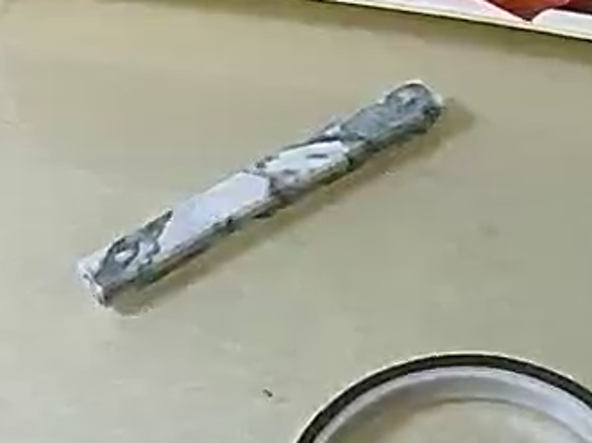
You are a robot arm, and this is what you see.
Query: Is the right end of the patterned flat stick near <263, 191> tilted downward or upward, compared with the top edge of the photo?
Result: Upward
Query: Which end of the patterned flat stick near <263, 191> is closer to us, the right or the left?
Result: The left end
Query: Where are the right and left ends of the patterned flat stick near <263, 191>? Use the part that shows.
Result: <440, 96> and <88, 289>
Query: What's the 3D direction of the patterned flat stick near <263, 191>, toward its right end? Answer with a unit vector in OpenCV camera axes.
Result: x=0.85, y=-0.47, z=0.25
